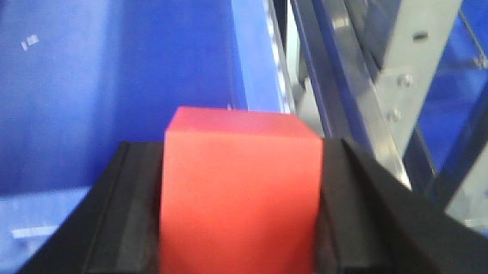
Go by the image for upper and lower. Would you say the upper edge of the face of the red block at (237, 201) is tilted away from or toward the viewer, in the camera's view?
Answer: toward the viewer
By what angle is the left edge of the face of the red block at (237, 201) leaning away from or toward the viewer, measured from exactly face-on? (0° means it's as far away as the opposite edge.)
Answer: toward the viewer by 8°
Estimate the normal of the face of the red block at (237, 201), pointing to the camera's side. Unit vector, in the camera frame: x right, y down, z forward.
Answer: [0.14, 0.21, -0.97]
